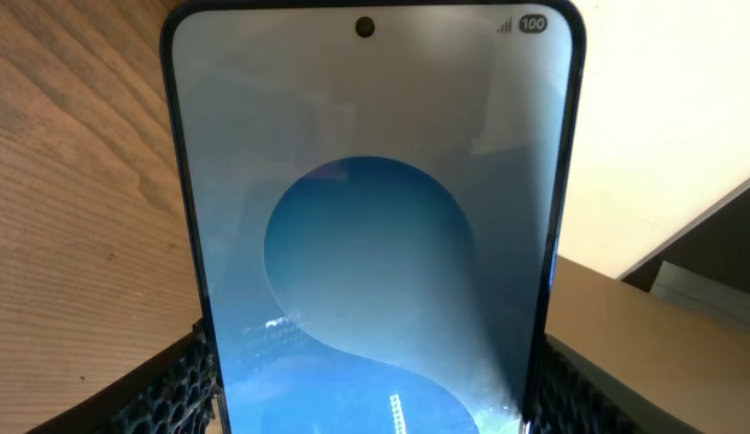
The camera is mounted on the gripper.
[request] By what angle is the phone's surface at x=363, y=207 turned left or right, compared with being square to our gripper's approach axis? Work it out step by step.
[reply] Normal (right, down, forward): (-0.03, 0.30, -0.95)
Fingers: (0.00, -0.44, 0.90)
Result: left by 1 deg
